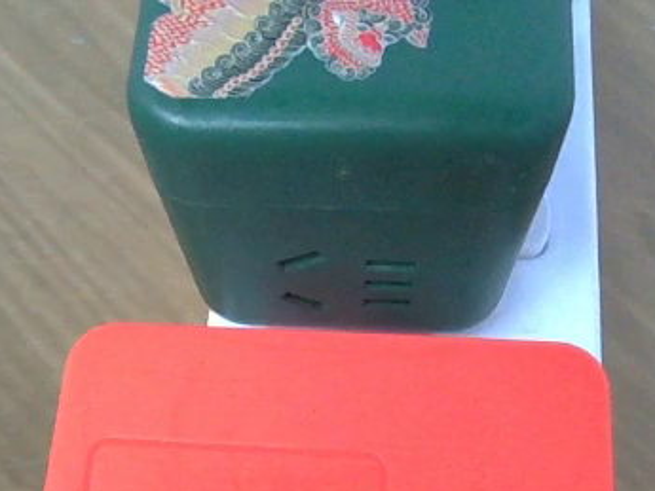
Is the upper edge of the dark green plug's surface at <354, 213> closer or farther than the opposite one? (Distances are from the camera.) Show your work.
Normal (right, down, forward): [-0.07, 0.86, -0.50]
Result: closer
